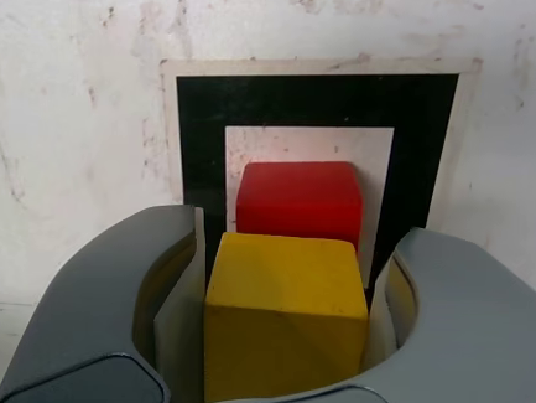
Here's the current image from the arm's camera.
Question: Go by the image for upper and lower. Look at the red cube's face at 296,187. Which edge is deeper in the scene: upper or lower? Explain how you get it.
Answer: Normal (right, down, forward): x=0.00, y=-0.92, z=-0.40
Result: Upper

